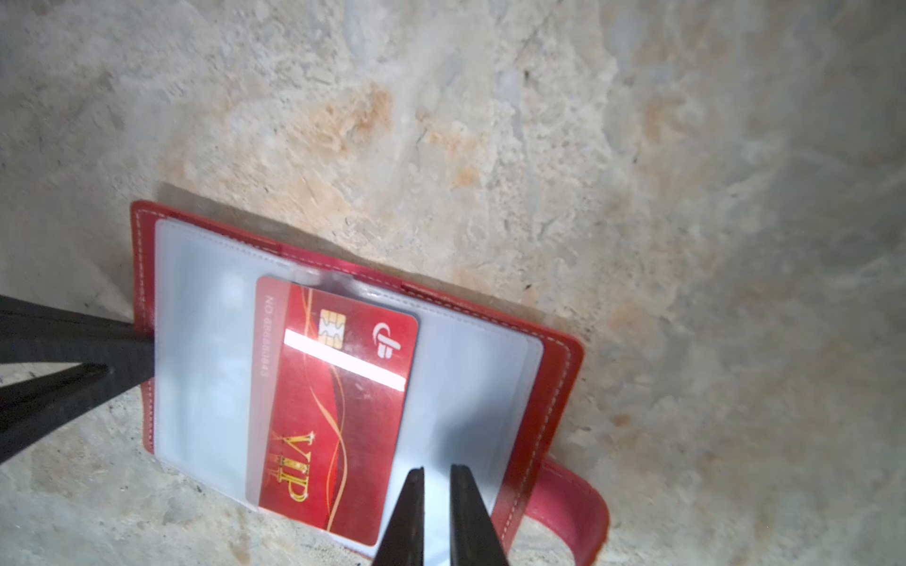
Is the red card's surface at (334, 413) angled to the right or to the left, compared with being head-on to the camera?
to the left
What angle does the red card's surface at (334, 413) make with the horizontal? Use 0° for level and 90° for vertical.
1°
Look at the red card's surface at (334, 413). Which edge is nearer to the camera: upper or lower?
the upper edge
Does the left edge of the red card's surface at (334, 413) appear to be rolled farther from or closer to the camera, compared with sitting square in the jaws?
farther from the camera
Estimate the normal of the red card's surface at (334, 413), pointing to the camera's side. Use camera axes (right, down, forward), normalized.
(-0.16, 0.14, -0.98)
